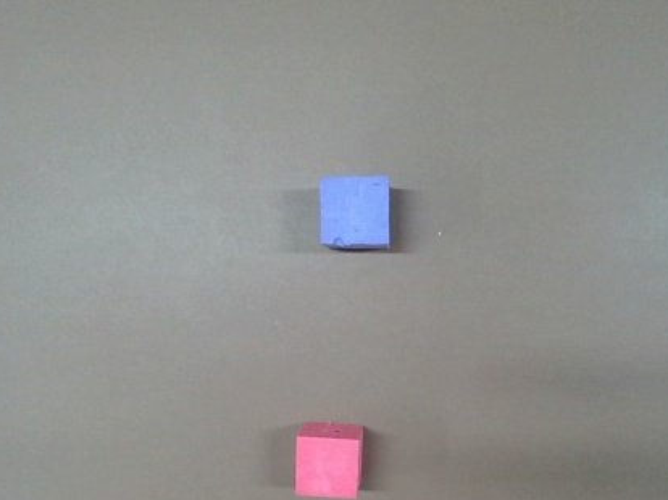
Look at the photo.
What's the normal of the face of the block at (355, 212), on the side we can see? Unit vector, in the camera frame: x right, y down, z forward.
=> (-0.07, -0.05, -1.00)
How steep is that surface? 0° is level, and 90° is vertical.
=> 2°
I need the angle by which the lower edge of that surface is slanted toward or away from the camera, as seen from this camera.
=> 6° toward
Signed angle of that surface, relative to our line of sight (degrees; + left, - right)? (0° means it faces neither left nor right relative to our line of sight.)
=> 2
